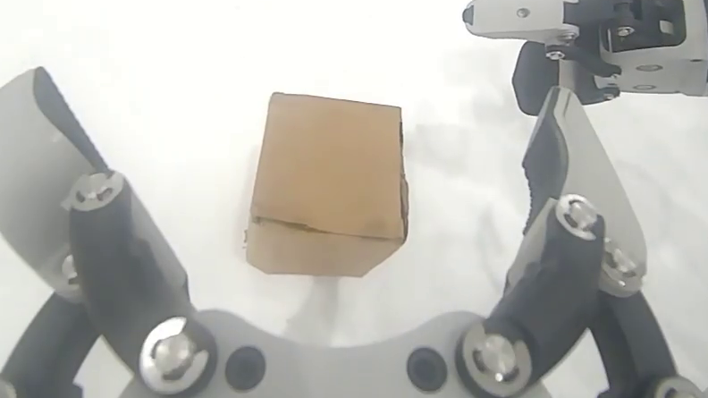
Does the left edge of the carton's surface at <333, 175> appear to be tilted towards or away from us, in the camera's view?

Towards.

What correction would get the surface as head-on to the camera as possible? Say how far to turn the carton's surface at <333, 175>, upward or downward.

Turn it 22° down.

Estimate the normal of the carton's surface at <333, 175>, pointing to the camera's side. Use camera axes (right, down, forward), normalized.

(0.19, -0.33, -0.93)

